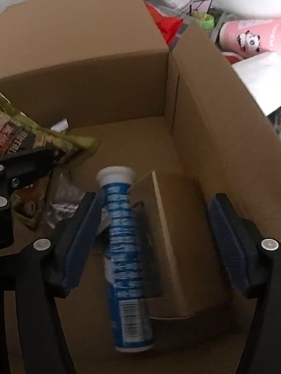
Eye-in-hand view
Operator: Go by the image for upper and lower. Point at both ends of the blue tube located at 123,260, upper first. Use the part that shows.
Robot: 117,166 and 135,352
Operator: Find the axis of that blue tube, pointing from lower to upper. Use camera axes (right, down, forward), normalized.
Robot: x=-0.09, y=-0.92, z=0.39
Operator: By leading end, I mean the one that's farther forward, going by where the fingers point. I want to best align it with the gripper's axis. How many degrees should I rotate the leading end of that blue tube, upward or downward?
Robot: turn it 40° down
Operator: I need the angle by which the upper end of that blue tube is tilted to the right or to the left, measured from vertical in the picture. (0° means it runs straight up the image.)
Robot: 5° left
